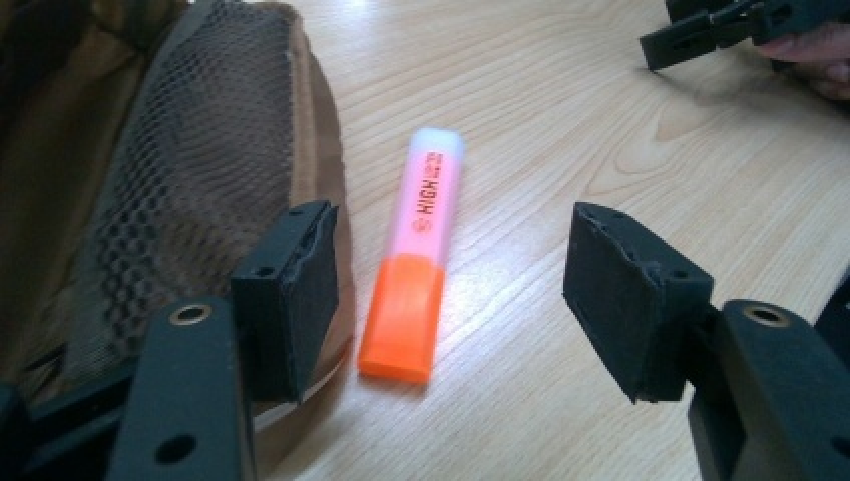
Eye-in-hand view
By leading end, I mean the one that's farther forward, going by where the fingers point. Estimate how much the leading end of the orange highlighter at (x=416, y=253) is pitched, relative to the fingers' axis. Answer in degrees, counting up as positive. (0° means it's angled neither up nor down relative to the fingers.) 34
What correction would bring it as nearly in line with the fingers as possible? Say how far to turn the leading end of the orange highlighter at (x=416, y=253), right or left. turn it 10° left
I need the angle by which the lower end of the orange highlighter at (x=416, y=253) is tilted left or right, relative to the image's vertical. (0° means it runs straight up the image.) 12° left
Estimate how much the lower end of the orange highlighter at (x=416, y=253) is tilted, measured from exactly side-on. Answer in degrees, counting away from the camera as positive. -40
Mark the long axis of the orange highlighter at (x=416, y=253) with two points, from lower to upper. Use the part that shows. (x=390, y=378) and (x=442, y=130)
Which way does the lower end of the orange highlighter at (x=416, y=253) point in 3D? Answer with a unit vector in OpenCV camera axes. (-0.15, 0.77, -0.61)
